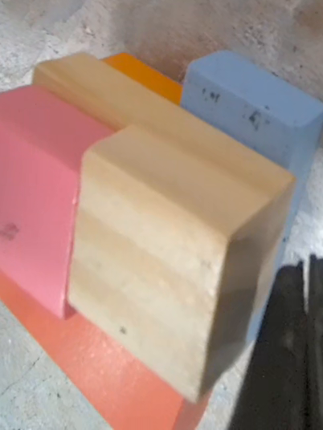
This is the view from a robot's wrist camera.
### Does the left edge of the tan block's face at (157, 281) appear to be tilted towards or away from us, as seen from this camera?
away

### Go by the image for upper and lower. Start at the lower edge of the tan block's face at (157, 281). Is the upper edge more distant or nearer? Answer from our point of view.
nearer

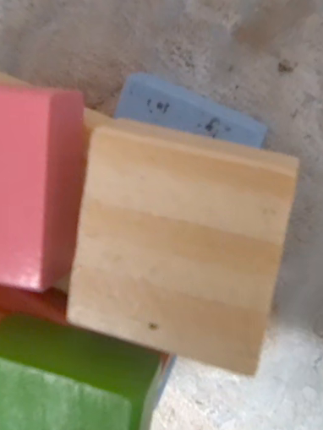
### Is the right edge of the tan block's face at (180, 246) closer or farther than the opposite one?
closer

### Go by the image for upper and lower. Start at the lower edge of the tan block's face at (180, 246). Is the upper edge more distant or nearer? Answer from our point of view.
nearer

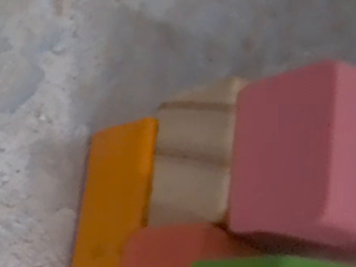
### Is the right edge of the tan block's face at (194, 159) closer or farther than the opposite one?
closer

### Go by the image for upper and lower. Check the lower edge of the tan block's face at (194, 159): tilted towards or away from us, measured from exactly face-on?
towards

